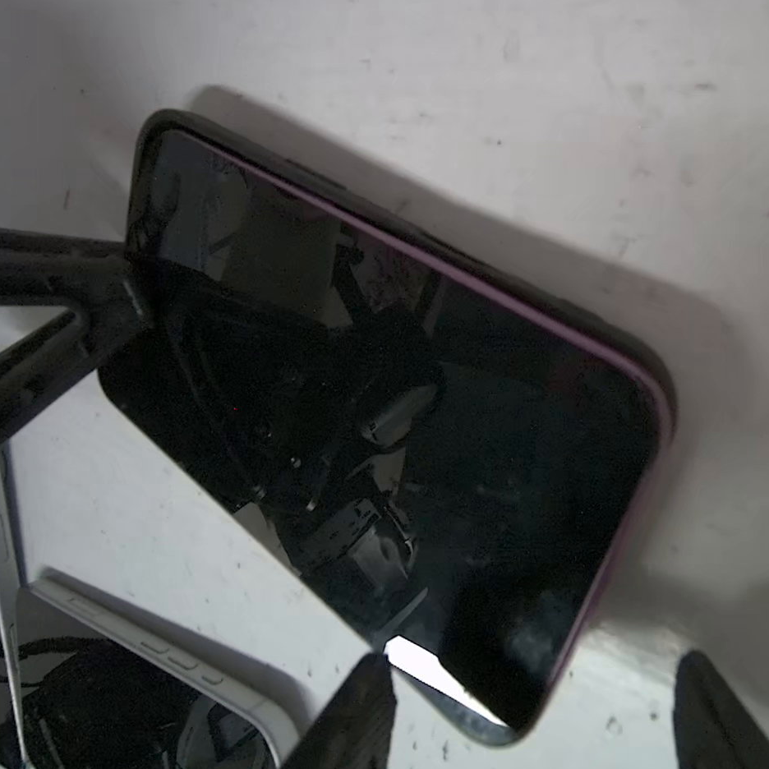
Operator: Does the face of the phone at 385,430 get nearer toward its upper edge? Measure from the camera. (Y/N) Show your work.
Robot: Normal (right, down, forward): [-0.65, 0.14, -0.75]
Result: Y
